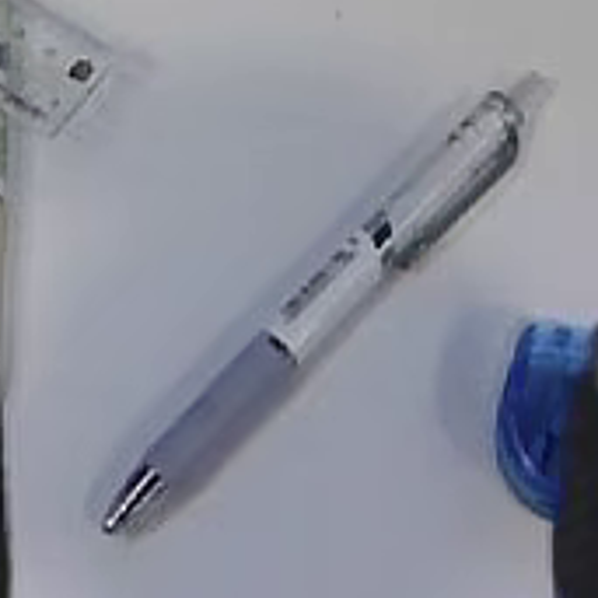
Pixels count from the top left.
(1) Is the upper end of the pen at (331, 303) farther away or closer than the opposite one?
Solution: farther away
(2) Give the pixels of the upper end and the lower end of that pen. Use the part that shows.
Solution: (549, 84) and (104, 531)
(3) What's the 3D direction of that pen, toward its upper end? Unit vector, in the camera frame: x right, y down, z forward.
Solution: x=0.70, y=-0.68, z=0.22
